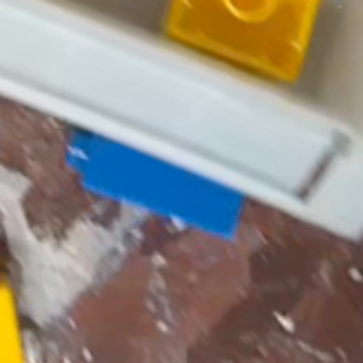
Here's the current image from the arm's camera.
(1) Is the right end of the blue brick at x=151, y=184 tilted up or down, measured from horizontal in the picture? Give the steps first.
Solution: Ends: right x=238, y=220; left x=66, y=149
Result: down
